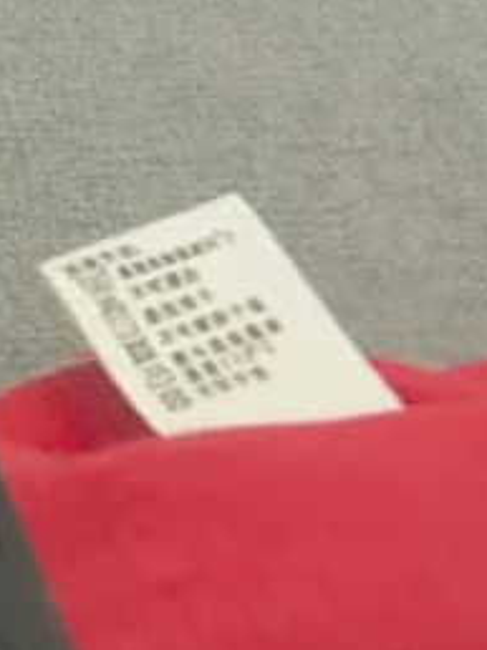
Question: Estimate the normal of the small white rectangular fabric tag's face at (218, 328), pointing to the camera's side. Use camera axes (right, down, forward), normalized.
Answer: x=0.30, y=-0.53, z=-0.79

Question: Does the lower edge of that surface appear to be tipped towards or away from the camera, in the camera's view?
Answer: towards the camera

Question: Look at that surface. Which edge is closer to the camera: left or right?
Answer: the left edge

